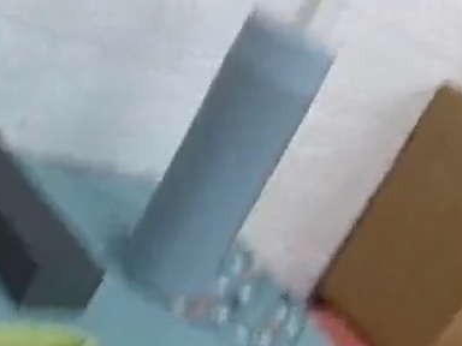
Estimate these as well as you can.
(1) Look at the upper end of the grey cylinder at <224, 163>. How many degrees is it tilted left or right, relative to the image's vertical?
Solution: right by 28 degrees
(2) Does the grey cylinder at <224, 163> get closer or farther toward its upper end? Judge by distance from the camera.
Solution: closer
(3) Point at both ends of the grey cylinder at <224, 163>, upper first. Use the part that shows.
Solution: <292, 30> and <152, 294>
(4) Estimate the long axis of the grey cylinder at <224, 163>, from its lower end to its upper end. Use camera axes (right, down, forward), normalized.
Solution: [0.46, -0.84, -0.28]
